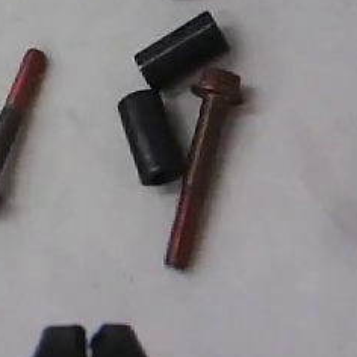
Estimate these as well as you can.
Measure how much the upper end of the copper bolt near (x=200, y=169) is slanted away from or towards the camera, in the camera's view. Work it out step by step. Ends: upper (x=224, y=69); lower (x=176, y=268)
Axis, lower to upper (right, down, forward): (0.24, -0.95, 0.19)
Result: 12 degrees away.
